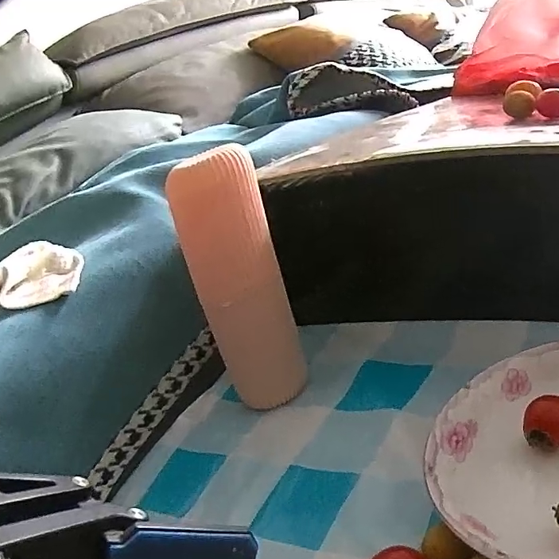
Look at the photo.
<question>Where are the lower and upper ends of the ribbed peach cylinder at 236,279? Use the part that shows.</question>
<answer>282,404 and 199,154</answer>
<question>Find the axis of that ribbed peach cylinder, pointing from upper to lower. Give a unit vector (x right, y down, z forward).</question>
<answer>(0.31, 0.89, 0.33)</answer>
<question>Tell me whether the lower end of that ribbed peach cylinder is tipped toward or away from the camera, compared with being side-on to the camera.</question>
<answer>away</answer>
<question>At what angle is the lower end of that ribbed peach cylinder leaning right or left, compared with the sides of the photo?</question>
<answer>18° right</answer>
